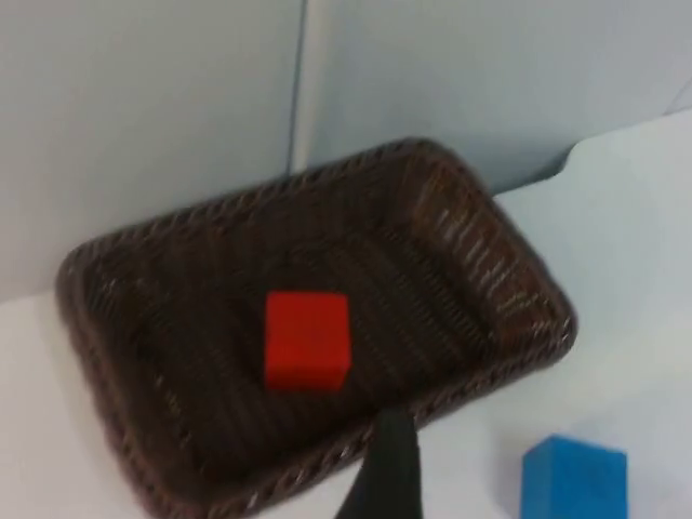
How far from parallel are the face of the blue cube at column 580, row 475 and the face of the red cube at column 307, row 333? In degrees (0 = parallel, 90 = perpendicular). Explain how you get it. Normal (right, down, forward): [0.14, -0.52, -0.85]
Other normal: [0.14, -0.51, -0.85]
Result: 0°.
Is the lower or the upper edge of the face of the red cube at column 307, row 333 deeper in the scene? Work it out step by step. Normal (right, down, forward): [0.14, -0.51, -0.85]
Result: Upper.
